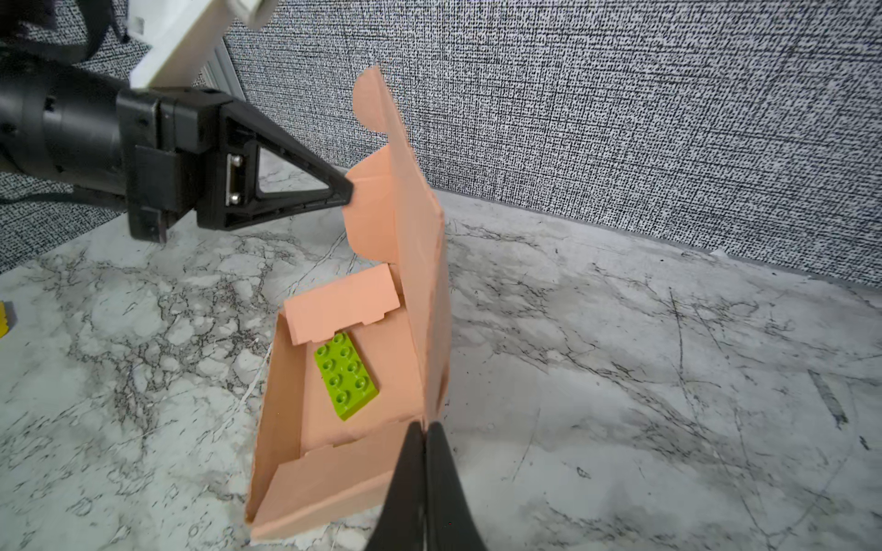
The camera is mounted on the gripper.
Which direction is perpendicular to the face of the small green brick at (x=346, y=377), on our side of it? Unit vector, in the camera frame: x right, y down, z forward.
x=-0.10, y=-0.63, z=-0.77
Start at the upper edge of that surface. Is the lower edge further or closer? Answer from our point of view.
Closer.
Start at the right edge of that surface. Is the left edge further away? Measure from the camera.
Yep.
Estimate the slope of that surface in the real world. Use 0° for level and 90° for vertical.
8°.
